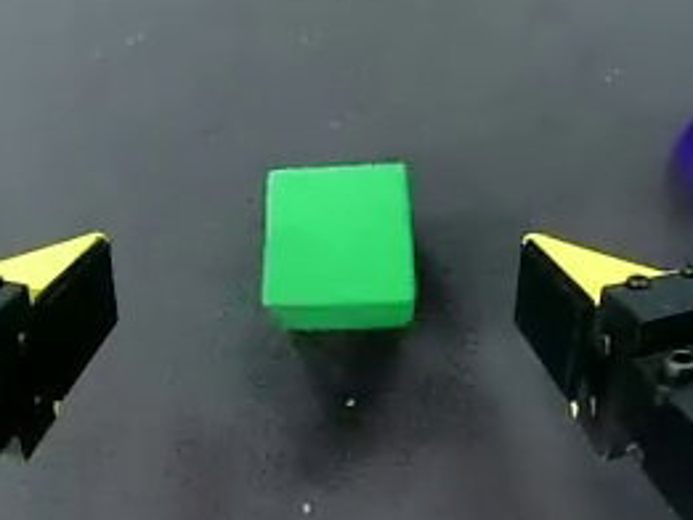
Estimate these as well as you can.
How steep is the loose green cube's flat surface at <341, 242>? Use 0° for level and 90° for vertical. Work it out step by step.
Normal (right, down, forward): x=-0.08, y=-0.28, z=-0.96
Up: x=-0.06, y=-0.29, z=-0.96
Result: 1 degree
